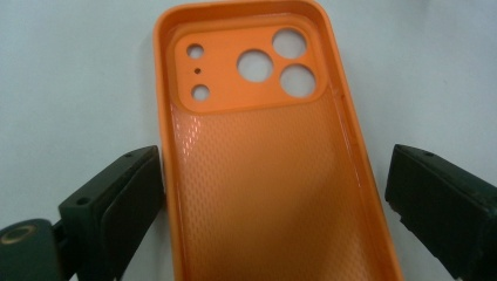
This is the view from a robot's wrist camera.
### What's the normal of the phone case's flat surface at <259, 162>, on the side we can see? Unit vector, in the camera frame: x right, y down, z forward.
(0.09, -0.25, -0.96)

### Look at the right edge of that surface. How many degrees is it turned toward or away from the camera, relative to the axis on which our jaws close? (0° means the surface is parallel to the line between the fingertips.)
away from the camera by 5°

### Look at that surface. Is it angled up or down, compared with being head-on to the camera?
up

